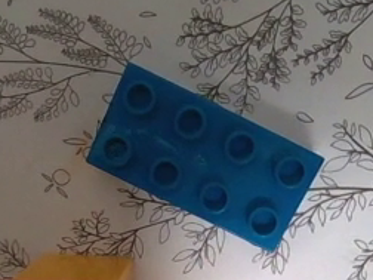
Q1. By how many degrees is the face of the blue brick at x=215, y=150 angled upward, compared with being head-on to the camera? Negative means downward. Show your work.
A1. Normal (right, down, forward): [-0.02, 0.00, -1.00]
Result: -1

